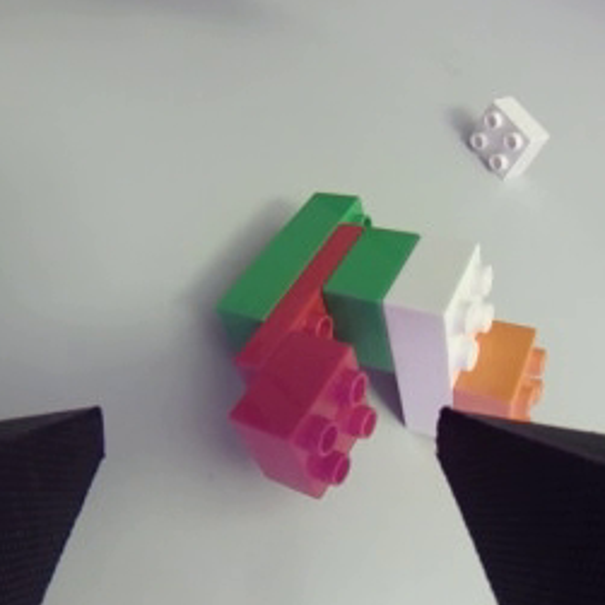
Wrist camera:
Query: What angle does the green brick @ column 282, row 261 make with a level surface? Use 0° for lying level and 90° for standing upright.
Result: 5°
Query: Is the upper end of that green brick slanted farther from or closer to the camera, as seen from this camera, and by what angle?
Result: farther from the camera by 31°
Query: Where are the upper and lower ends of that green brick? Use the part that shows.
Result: column 344, row 187 and column 220, row 335
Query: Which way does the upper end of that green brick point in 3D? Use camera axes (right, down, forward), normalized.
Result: x=0.54, y=-0.70, z=0.47
